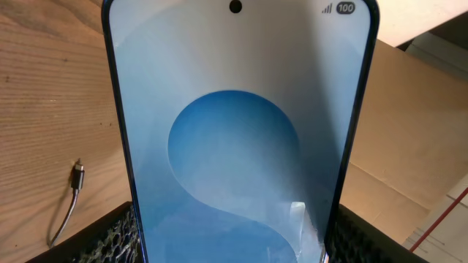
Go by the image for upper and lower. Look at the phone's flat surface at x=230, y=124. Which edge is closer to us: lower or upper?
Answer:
Upper
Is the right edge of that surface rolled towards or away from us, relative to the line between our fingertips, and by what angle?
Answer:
2 deg towards
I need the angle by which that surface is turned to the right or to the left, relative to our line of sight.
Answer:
3 deg left
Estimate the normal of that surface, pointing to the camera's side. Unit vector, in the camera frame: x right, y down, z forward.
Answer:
x=-0.04, y=0.36, z=-0.93
